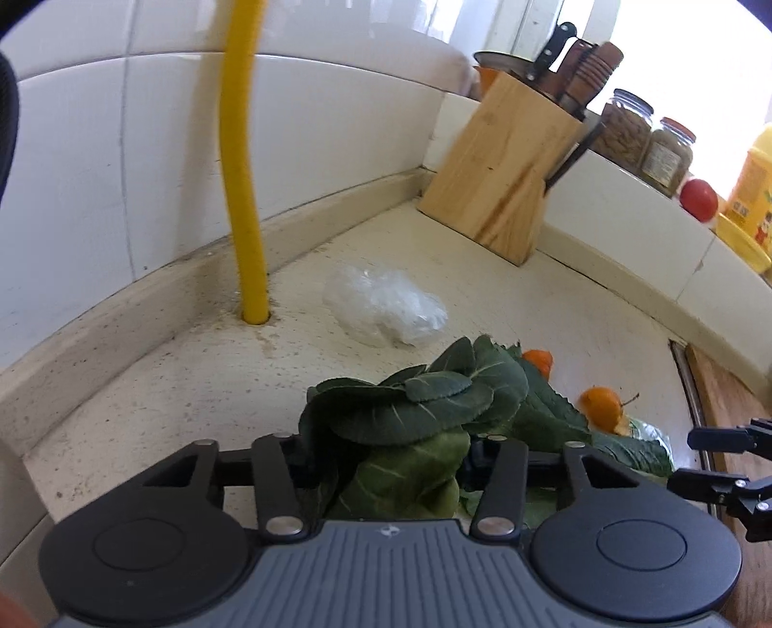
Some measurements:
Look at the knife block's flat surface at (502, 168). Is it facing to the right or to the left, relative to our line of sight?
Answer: to the left
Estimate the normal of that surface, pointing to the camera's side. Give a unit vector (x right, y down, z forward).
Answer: x=-0.59, y=0.38, z=-0.72
